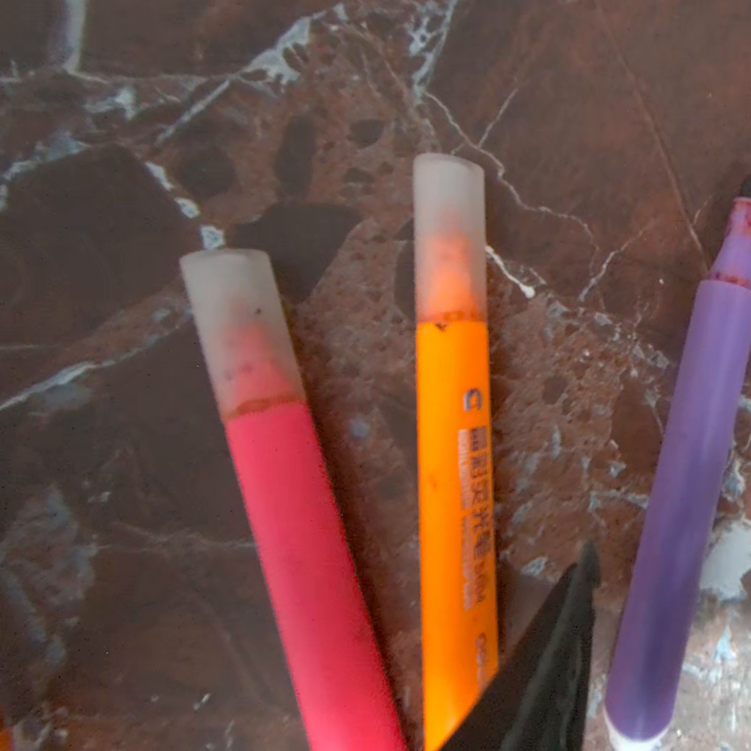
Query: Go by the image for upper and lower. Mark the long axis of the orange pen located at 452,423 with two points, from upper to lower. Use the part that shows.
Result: 449,155 and 457,742
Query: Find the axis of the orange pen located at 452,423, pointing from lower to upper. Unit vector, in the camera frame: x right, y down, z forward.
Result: x=-0.03, y=-1.00, z=-0.01
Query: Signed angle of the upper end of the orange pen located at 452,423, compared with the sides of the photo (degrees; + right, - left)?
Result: -1
